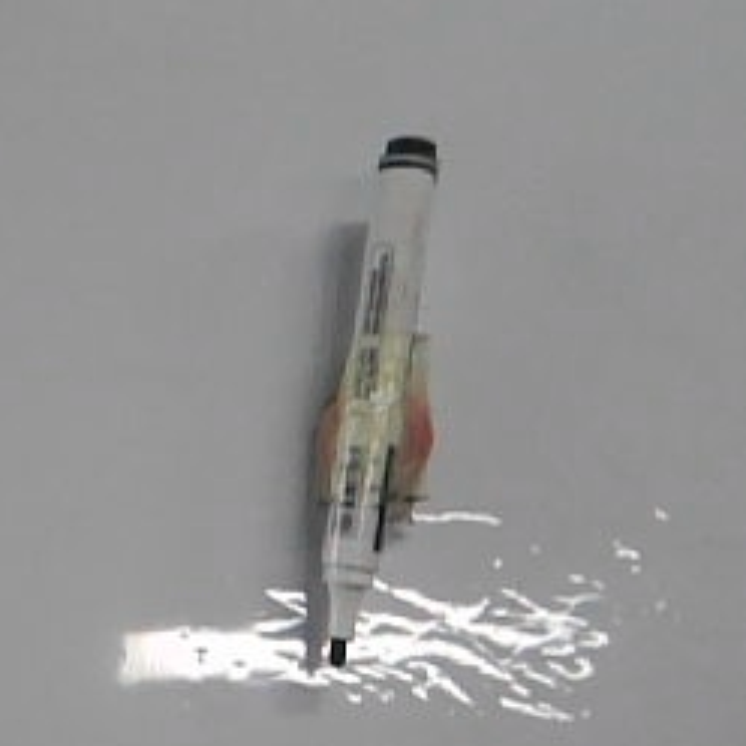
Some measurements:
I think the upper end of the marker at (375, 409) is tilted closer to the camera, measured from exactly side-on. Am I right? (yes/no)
no
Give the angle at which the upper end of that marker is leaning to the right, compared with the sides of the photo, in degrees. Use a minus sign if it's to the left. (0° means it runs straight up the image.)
8
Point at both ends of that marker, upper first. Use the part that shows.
(414, 136) and (339, 664)
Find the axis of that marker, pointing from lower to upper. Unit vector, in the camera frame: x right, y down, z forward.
x=0.11, y=-0.97, z=0.22
